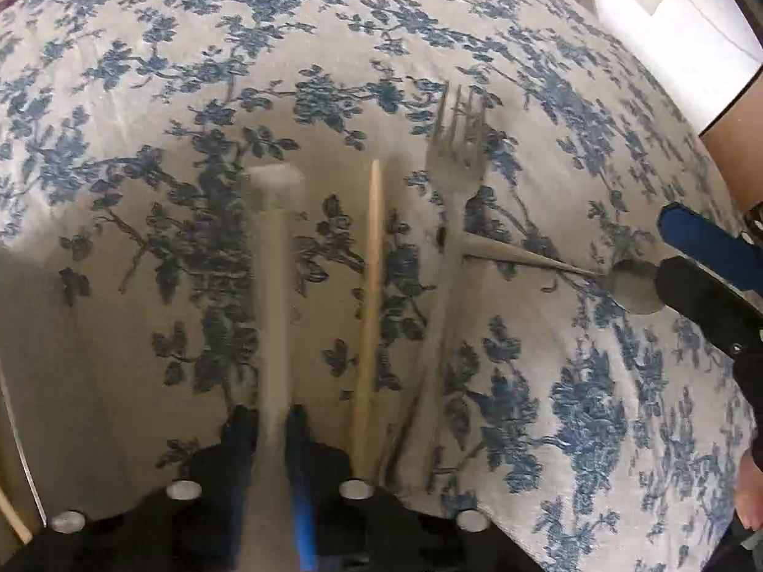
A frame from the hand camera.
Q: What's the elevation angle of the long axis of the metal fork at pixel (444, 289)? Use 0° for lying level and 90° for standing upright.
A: 0°
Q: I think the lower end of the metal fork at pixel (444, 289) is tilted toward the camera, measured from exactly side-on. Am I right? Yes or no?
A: Yes
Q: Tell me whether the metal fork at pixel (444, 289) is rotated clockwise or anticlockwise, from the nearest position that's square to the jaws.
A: Clockwise
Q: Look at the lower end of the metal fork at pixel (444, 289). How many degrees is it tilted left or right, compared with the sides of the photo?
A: 8° left
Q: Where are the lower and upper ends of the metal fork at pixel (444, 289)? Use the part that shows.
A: (397, 491) and (457, 85)
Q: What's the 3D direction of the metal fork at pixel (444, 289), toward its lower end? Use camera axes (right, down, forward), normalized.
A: (-0.20, 0.92, -0.34)
